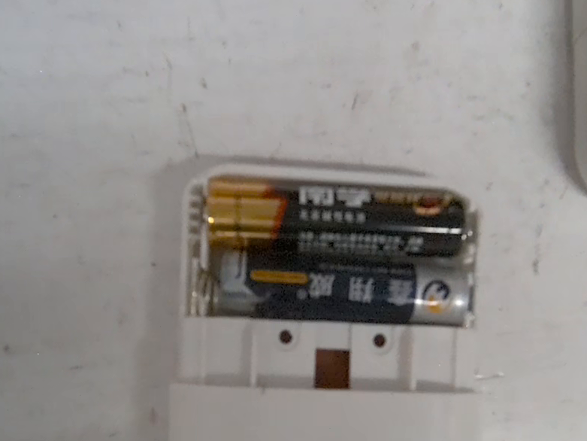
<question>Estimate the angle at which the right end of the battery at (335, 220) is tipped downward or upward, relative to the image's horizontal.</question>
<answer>down by 4 degrees</answer>
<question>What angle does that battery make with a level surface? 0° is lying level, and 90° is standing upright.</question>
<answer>1 degree</answer>
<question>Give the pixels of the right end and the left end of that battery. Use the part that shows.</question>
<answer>(467, 229) and (205, 211)</answer>
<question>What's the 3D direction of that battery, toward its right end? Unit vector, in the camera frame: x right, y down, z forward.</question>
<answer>[1.00, 0.06, 0.03]</answer>
